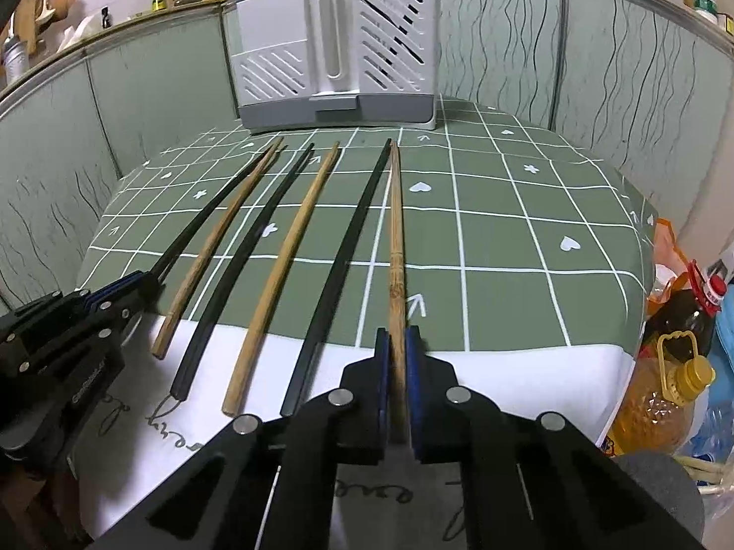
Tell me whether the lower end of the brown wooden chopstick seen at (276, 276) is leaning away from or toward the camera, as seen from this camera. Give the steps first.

Ends: lower (230, 416); upper (339, 142)
Axis, upper to lower (right, down, forward): (-0.12, 0.75, -0.65)
Result: toward

